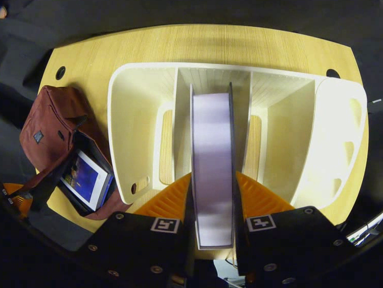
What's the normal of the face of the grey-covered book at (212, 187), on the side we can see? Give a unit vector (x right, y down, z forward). x=-0.10, y=-0.04, z=-0.99
